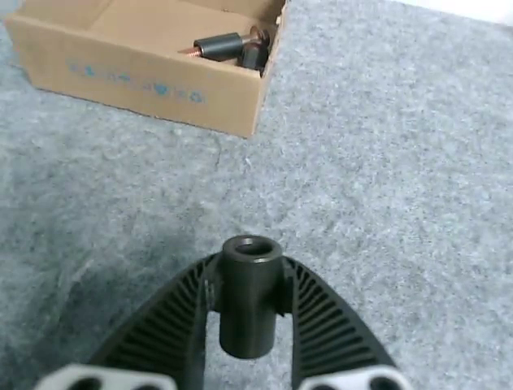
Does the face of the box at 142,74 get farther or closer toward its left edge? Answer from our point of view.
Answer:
farther
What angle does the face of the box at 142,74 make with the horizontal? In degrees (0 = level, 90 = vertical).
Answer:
90 deg
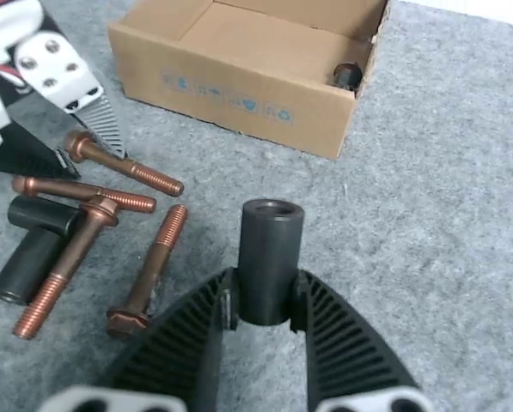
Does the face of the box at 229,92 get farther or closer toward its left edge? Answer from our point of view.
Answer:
farther
